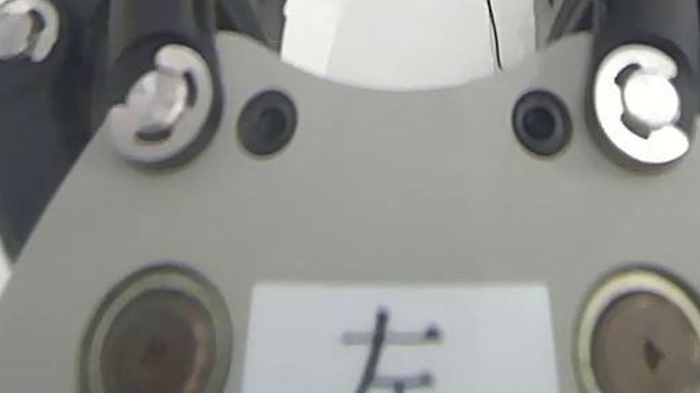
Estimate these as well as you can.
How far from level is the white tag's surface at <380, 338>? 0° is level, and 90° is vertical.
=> 52 deg
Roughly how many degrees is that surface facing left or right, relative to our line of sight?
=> 5 deg right
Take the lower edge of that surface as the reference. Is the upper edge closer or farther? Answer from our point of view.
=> farther
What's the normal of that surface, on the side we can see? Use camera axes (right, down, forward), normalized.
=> x=0.05, y=-0.27, z=-0.96
